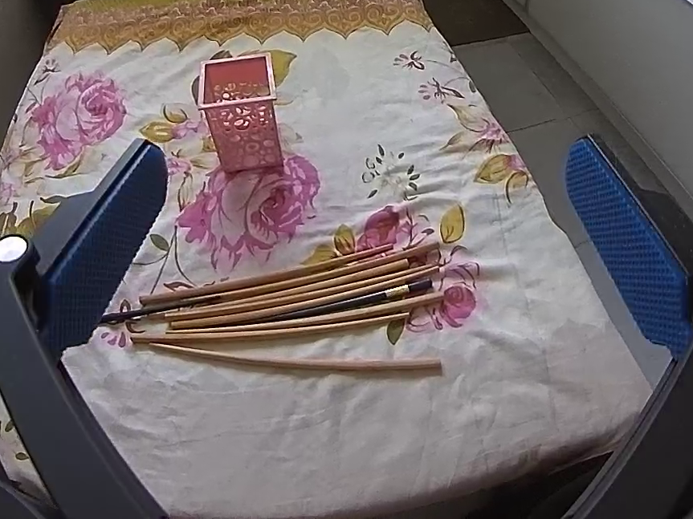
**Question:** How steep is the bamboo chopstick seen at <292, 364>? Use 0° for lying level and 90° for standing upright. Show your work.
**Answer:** Ends: left <145, 344>; right <441, 363>
Axis, right to left (right, down, forward): x=-1.00, y=0.01, z=0.07
Up: x=-0.05, y=-0.51, z=-0.86
Result: 1°

